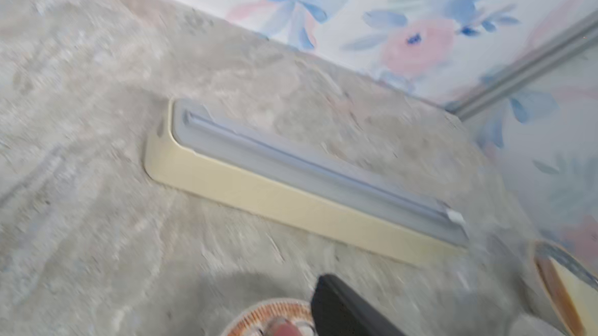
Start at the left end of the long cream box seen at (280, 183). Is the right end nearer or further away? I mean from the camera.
Further away

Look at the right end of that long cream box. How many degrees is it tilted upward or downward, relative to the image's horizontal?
20 degrees down

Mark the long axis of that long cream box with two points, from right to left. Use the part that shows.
(466, 251) and (148, 135)

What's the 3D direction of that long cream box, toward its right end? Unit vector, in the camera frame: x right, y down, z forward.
x=0.72, y=0.25, z=0.65

